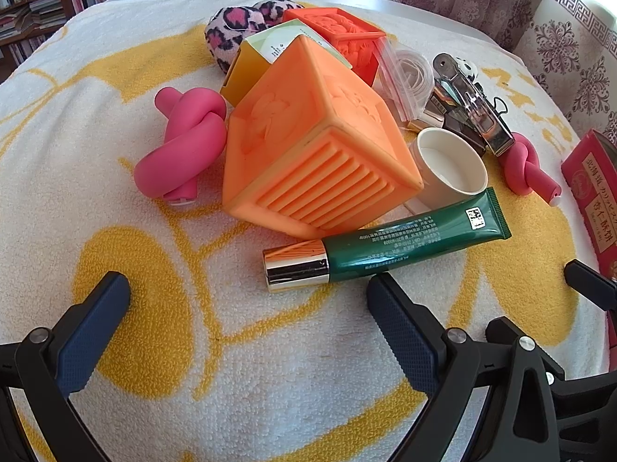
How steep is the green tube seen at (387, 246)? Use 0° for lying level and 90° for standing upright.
7 degrees
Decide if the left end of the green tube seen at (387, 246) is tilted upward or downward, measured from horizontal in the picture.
down
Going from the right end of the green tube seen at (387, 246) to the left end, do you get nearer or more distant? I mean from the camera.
nearer
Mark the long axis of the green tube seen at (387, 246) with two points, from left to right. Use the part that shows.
(264, 272) and (506, 210)
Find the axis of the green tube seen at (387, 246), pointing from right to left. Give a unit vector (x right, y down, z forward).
x=-0.97, y=0.17, z=-0.16
